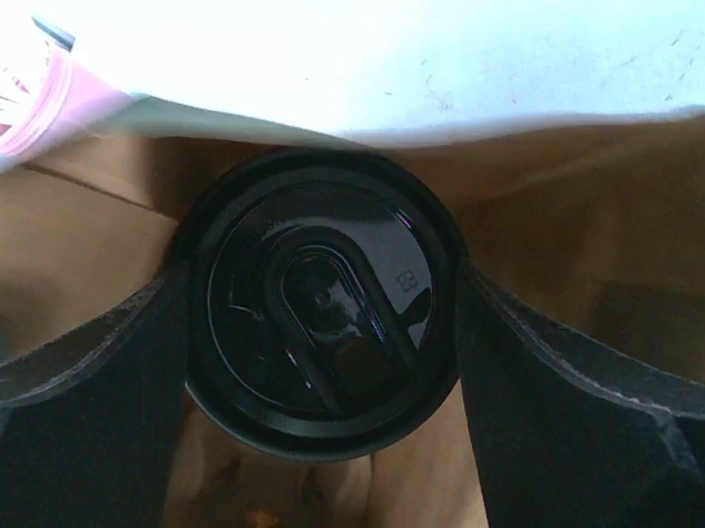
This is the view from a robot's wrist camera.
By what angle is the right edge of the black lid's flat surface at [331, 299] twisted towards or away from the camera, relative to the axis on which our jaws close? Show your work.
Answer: Normal (right, down, forward): [0.12, 0.05, -0.99]
Line between the fingertips: [1.00, 0.00, 0.04]
Result: Away from the camera by 5 degrees.
